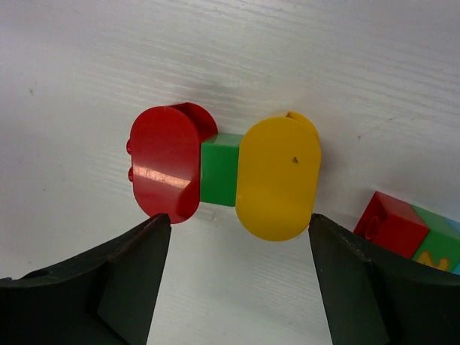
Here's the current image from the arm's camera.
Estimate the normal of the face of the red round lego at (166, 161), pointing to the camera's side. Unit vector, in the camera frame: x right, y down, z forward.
[-0.26, 0.26, -0.93]
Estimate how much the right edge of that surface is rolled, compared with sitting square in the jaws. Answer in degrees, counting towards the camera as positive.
12
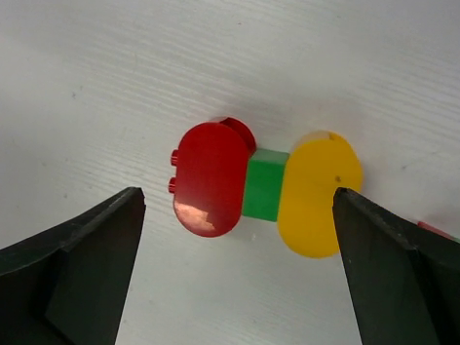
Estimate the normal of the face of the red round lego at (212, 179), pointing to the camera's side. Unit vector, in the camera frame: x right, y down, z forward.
[-0.25, 0.22, -0.94]
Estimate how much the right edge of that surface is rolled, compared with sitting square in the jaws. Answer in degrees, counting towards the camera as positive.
12
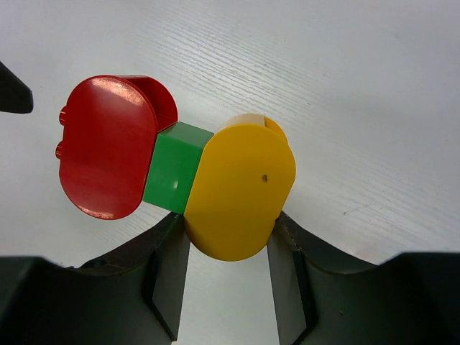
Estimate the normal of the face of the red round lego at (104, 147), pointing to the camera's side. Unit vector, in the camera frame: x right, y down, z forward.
[-0.09, 0.31, -0.95]
